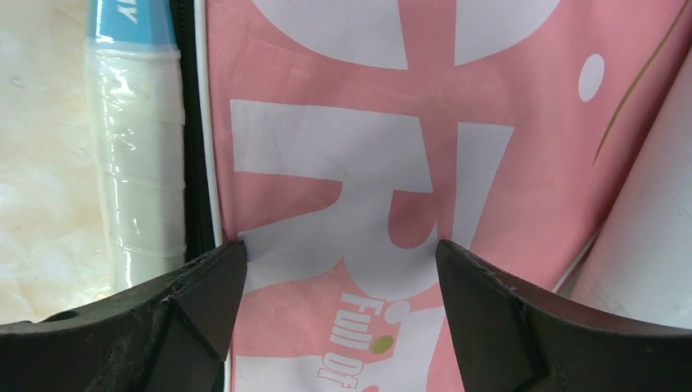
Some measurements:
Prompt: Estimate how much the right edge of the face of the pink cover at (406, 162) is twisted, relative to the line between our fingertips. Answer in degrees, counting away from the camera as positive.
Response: 6

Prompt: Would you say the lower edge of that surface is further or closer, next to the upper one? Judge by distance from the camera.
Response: Further.

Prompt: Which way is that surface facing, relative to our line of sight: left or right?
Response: Right.

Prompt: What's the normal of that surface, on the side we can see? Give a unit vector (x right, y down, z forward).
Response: [0.11, 0.39, -0.91]

